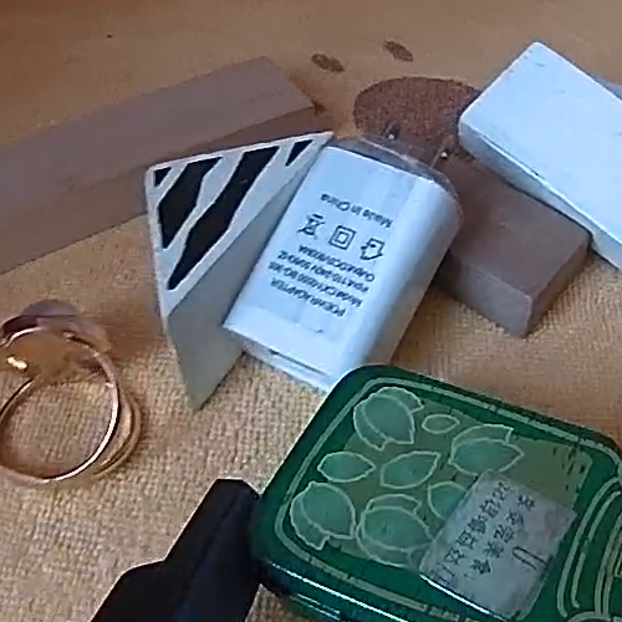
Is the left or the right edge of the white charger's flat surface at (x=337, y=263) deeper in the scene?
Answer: The left edge
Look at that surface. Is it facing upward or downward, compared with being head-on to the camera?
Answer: Upward
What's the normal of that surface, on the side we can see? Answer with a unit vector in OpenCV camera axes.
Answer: x=-0.25, y=-0.34, z=-0.91
